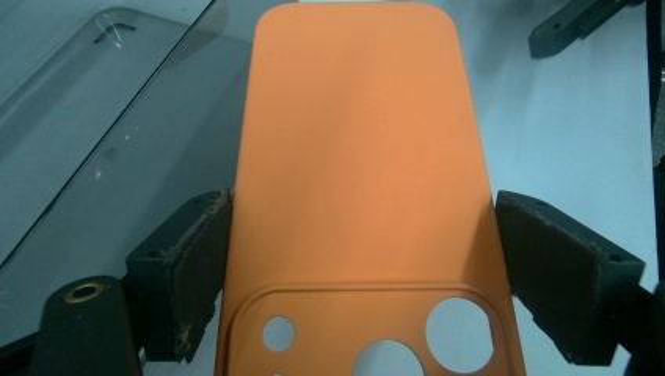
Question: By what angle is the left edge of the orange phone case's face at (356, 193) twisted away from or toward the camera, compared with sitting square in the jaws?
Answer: Toward by 1 degree

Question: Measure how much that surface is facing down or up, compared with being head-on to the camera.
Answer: Up by 23 degrees

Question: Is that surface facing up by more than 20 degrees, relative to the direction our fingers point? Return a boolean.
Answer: True

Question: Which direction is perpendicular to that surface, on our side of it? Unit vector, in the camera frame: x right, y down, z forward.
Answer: x=0.01, y=-0.41, z=-0.91

